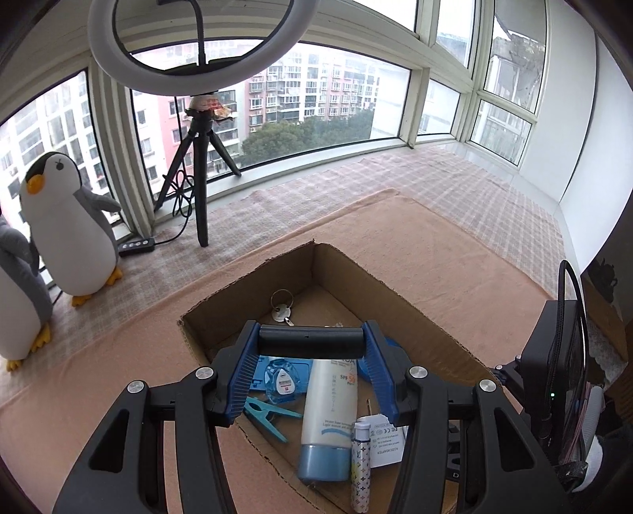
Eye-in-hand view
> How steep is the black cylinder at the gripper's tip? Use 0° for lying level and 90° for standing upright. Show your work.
Ends: right (366, 342); left (256, 342)
Axis, left to right (right, down, forward): (1.00, -0.01, -0.03)
Up: (0.08, -0.72, -0.69)
Result: 6°
